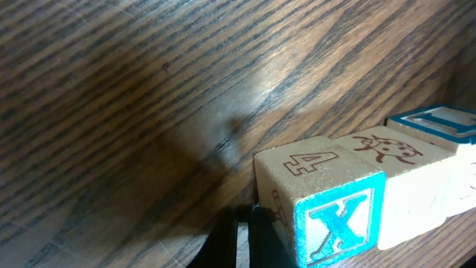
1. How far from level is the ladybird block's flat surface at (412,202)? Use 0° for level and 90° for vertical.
1 degree
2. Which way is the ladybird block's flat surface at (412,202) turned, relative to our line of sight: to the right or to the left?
To the right
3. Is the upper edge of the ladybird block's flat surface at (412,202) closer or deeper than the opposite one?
Closer
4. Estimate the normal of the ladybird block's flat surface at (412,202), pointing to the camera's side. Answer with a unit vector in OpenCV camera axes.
[0.29, 0.35, -0.89]
